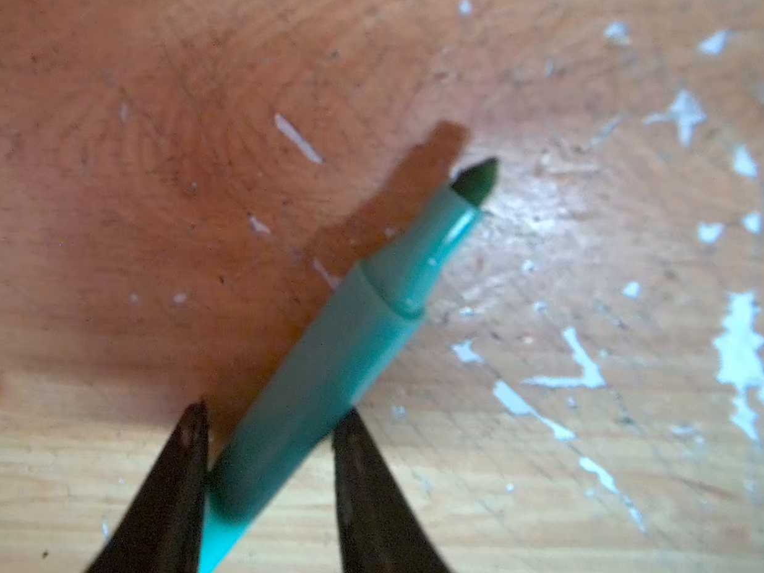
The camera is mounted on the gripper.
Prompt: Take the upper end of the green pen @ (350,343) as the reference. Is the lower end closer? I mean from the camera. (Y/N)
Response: N

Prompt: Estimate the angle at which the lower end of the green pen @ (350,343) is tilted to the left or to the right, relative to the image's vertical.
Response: to the left by 38 degrees

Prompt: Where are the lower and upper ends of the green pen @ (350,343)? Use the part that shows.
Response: (185,552) and (495,159)

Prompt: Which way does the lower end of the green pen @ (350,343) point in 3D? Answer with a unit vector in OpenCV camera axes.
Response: (-0.62, 0.75, 0.25)

